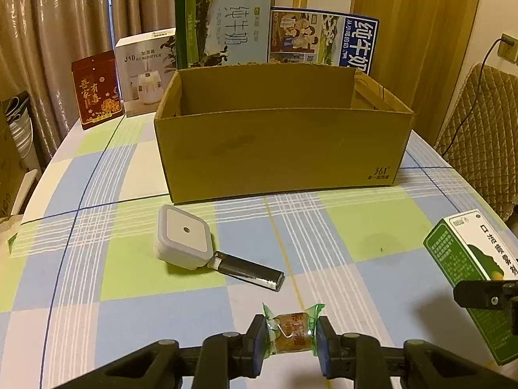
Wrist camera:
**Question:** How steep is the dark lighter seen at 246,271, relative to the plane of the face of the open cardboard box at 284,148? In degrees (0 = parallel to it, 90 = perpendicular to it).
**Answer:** 32°.

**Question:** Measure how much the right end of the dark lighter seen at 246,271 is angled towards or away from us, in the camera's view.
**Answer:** 16° towards us.

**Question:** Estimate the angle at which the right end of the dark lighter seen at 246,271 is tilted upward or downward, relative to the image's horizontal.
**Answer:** 20° downward.

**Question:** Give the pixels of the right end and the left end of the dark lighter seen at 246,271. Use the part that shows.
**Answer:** 282,283 and 210,258

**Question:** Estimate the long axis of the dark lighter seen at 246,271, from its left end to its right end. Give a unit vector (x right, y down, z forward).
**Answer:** x=0.91, y=0.26, z=-0.31

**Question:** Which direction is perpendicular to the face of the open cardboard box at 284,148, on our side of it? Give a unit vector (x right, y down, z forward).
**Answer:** x=0.14, y=0.65, z=-0.75

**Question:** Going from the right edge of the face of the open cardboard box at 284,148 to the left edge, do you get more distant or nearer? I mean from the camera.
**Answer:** Nearer.

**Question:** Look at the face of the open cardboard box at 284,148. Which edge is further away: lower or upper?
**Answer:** The lower edge.

